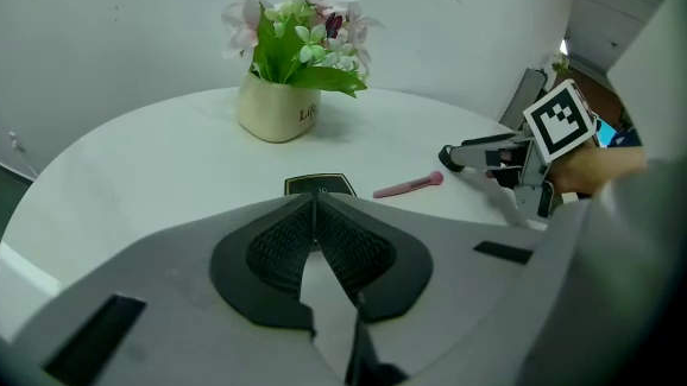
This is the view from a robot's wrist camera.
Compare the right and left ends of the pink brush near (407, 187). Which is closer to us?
left
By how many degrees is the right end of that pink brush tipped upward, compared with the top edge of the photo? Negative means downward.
16
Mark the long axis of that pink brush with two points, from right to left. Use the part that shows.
(443, 176) and (373, 195)
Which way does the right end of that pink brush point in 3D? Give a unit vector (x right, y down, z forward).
[0.89, -0.15, 0.44]
